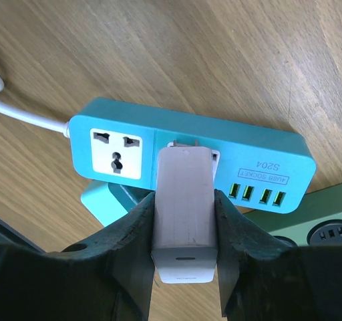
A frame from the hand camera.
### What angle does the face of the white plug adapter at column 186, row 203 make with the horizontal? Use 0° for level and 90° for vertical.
73°.

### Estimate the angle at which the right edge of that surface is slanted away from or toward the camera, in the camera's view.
2° toward.

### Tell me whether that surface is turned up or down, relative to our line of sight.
Up.

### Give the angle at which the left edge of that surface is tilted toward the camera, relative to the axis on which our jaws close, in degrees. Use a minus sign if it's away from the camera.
0

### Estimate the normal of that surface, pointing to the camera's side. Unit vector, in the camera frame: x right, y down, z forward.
x=-0.08, y=-0.65, z=-0.76

